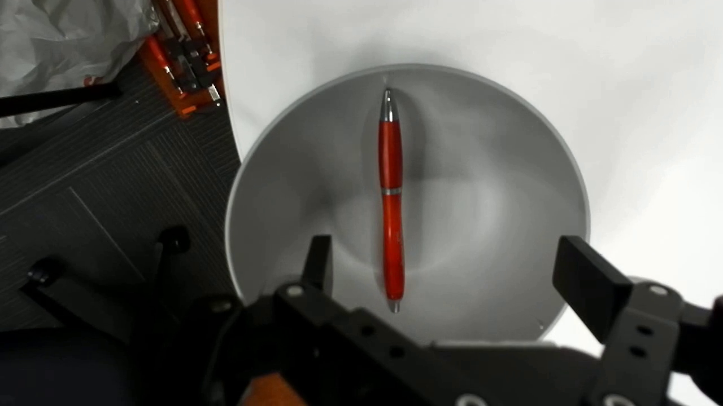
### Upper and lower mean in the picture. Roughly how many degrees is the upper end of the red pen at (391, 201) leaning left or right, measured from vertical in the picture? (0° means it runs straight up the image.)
2° left

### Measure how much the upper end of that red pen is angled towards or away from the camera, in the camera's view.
27° towards

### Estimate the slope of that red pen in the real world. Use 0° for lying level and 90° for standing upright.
5°

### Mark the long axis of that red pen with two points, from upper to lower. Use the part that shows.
(387, 89) and (394, 312)

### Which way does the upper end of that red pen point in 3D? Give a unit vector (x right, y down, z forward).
(-0.06, -0.90, -0.43)

